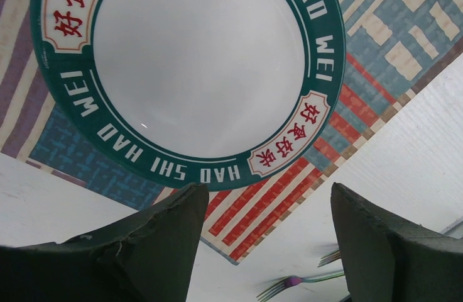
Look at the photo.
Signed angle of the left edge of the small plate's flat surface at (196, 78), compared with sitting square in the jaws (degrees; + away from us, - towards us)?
-6
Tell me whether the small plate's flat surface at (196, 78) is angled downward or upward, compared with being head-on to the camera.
Downward
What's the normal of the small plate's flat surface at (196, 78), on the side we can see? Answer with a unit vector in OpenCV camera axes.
[-0.02, 0.51, -0.86]
